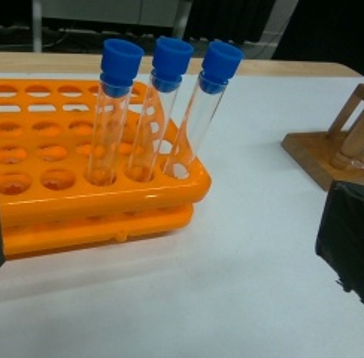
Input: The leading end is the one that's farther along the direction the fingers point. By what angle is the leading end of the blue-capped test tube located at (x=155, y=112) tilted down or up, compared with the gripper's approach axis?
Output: 65° down
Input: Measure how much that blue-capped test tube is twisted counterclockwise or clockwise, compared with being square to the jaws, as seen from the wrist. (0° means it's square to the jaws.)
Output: 12° clockwise
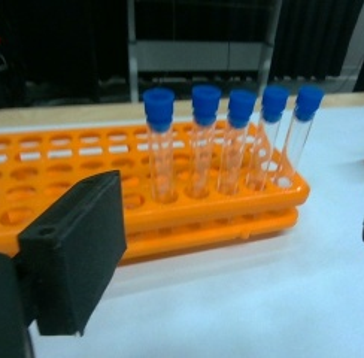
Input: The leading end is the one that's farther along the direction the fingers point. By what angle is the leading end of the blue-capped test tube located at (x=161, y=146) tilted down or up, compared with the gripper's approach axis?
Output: 62° down
